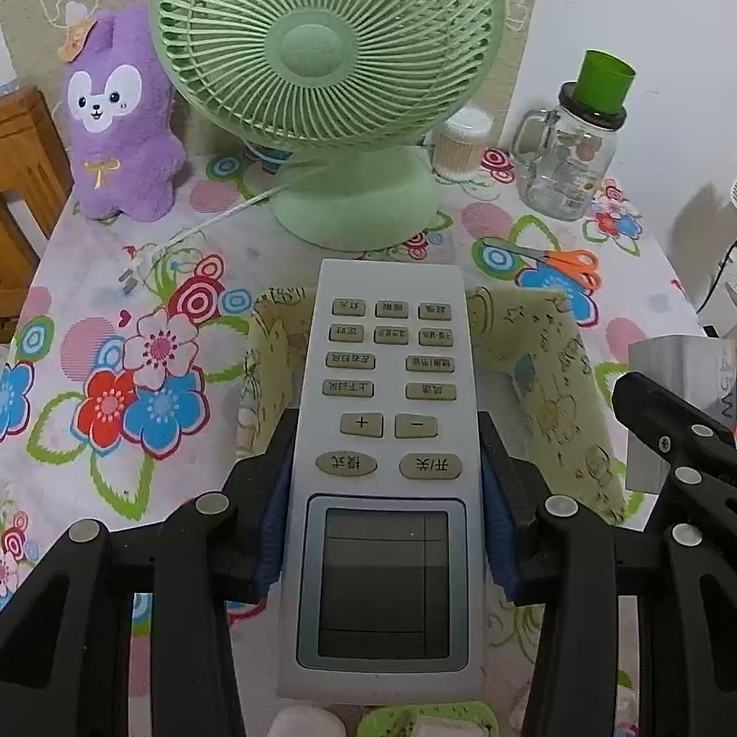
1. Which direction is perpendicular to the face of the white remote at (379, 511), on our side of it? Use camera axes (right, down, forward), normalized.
[0.01, -0.51, -0.86]
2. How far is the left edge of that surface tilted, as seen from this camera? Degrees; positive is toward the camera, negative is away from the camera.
2
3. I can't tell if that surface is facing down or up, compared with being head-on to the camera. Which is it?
Up
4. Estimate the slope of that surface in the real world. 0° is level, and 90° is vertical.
4°
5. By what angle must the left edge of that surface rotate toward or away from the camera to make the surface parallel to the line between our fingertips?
Turn it away from the camera by 1°
